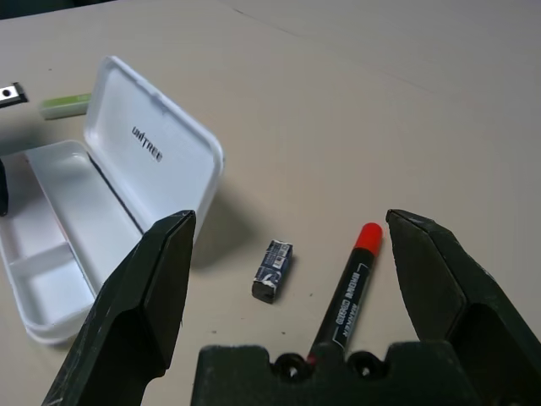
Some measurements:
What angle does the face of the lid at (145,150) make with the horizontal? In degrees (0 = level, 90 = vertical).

59°

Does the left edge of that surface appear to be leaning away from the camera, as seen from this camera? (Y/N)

Y

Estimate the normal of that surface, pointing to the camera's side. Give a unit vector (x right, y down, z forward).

(-0.69, -0.02, -0.73)

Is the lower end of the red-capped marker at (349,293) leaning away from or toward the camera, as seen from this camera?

toward

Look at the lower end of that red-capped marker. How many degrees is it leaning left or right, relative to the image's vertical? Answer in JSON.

{"direction": "left", "degrees": 23}

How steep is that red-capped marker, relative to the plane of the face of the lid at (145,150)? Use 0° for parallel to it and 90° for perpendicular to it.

50°

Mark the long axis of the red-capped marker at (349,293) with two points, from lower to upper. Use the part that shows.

(318,367) and (377,224)

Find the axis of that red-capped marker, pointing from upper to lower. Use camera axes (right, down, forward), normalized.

(-0.47, 0.62, -0.62)

